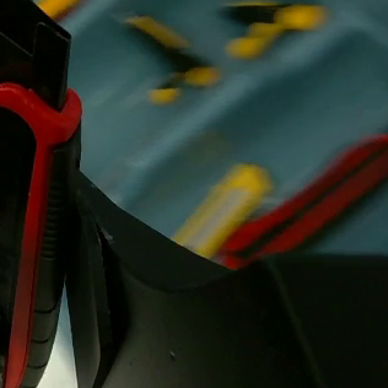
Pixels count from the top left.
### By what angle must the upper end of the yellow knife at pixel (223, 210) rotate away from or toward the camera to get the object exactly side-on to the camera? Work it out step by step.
Ends: upper (261, 167); lower (187, 252)
Axis, lower to upper (right, down, forward): (0.64, -0.76, 0.11)
Result: turn it toward the camera by 7 deg

